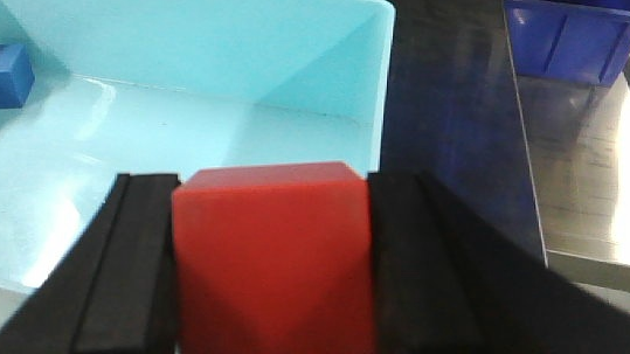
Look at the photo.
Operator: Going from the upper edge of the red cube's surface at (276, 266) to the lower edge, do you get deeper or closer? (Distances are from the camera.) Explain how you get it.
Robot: Normal (right, down, forward): (0.15, 0.28, -0.95)
Result: deeper
